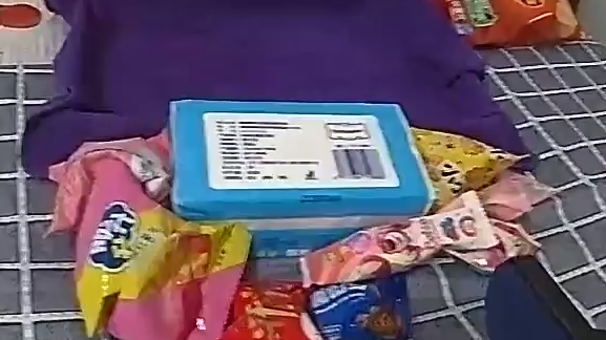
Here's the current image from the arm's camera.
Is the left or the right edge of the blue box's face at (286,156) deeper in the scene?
Right.

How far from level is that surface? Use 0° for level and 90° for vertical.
4 degrees.

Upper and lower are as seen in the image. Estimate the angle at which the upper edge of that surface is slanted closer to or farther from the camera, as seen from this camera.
44 degrees farther.

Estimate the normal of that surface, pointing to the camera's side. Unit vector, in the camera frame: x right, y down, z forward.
x=0.18, y=-0.67, z=-0.72

